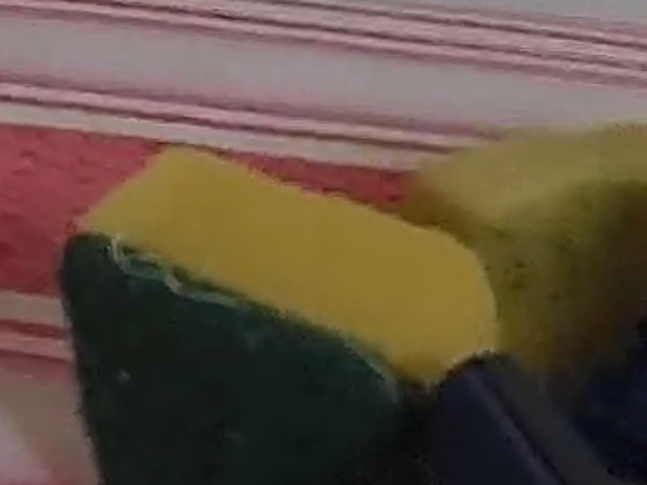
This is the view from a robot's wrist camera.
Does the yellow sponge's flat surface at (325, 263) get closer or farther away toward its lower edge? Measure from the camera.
Closer.
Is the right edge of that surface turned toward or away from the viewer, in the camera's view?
Away.
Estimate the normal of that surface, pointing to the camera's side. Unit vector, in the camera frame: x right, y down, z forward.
[0.12, -0.75, -0.65]
